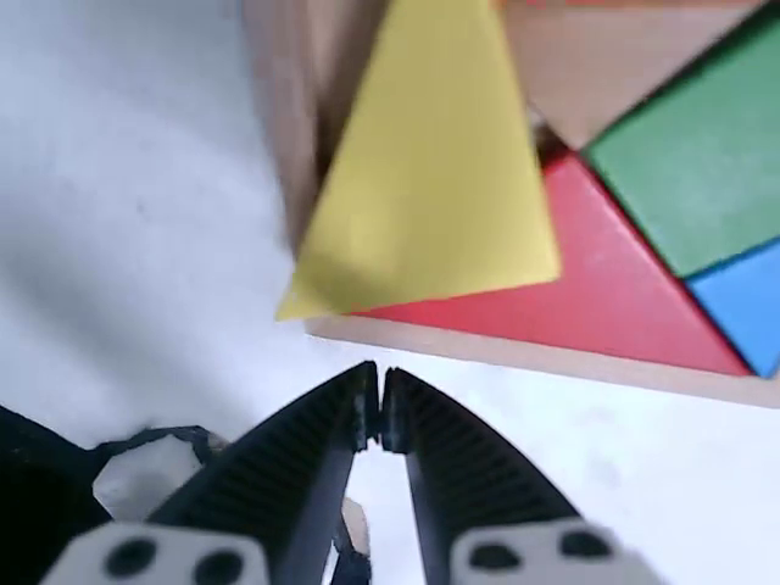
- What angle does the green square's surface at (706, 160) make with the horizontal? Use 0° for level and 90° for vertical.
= 1°.
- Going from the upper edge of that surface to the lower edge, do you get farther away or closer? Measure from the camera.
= Farther away.
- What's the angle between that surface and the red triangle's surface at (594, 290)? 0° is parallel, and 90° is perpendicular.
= 1°.
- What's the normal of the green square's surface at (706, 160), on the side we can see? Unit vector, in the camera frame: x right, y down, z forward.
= x=-0.27, y=0.63, z=-0.73
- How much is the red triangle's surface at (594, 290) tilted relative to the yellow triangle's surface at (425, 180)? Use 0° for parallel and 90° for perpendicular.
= 2°.
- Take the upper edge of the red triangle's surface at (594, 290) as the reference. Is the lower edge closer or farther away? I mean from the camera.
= Farther away.
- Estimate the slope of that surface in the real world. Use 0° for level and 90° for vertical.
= 0°.
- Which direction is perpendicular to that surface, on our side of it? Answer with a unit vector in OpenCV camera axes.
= x=-0.28, y=0.63, z=-0.72
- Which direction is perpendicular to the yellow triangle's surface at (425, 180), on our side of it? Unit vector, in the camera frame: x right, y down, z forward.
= x=-0.31, y=0.61, z=-0.73
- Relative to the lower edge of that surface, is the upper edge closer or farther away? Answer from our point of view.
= Closer.
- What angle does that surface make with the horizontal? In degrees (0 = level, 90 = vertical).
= 3°.
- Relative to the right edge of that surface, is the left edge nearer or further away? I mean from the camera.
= Further away.
